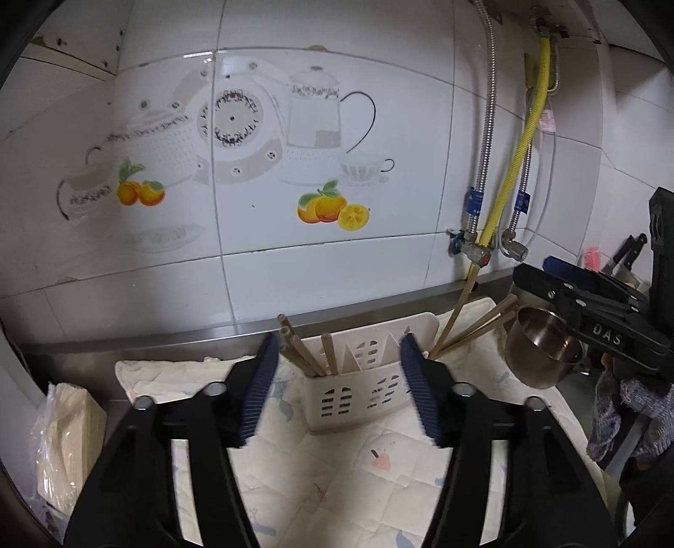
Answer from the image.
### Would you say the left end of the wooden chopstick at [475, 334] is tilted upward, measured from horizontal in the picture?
no

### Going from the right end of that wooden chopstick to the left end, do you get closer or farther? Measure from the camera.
farther

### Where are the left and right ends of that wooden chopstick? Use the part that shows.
[435, 355] and [515, 311]

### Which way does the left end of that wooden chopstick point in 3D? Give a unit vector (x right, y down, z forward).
[-0.49, 0.54, 0.68]

